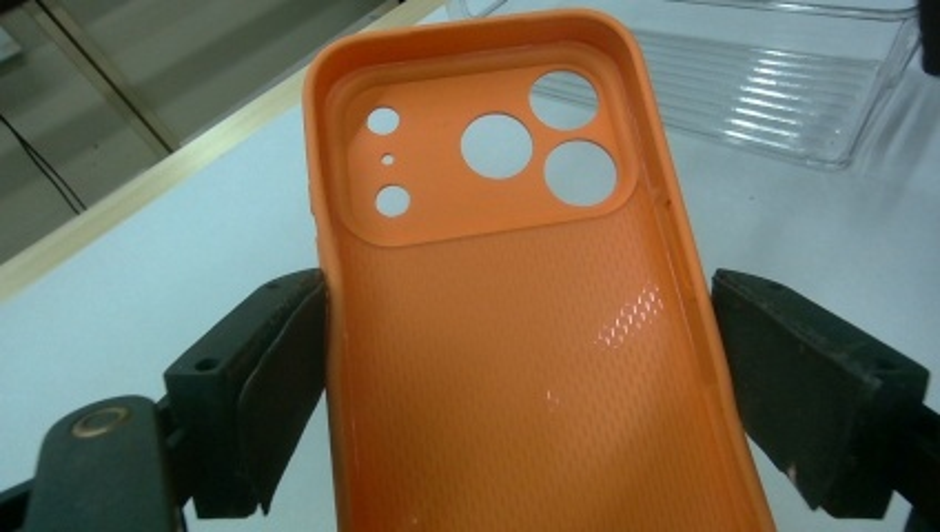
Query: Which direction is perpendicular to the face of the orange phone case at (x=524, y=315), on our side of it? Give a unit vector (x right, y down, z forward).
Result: [-0.02, -0.25, -0.97]
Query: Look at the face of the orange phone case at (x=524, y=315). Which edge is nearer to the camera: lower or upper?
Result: Lower.
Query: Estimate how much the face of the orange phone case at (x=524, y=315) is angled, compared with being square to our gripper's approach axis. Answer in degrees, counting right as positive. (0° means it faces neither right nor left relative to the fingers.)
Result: -1
